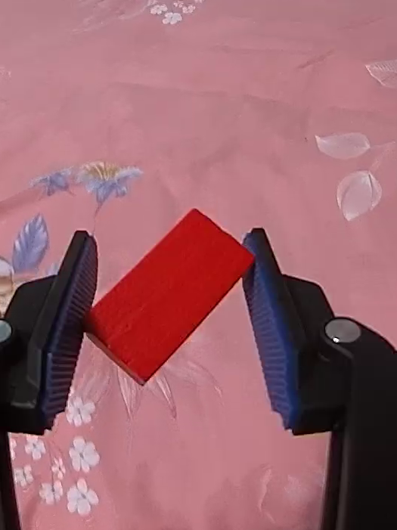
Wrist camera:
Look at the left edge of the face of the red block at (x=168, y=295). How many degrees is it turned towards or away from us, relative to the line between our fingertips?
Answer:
2° towards
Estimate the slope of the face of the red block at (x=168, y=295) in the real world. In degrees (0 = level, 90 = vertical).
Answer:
20°
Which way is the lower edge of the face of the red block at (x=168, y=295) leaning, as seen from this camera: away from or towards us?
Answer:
Towards
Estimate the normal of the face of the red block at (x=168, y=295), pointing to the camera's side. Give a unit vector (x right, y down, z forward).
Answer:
[0.09, -0.36, -0.93]
